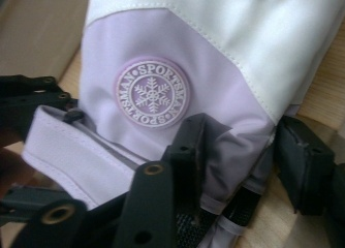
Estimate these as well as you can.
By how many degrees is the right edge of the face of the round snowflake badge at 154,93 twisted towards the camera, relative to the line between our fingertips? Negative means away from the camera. -3
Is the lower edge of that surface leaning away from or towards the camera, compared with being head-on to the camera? Away
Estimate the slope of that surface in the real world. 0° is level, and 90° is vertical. 49 degrees
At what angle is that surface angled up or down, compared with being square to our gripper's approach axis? Up by 1 degree
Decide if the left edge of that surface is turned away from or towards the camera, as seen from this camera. Away
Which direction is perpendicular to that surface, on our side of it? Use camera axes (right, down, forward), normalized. x=-0.13, y=0.30, z=-0.94
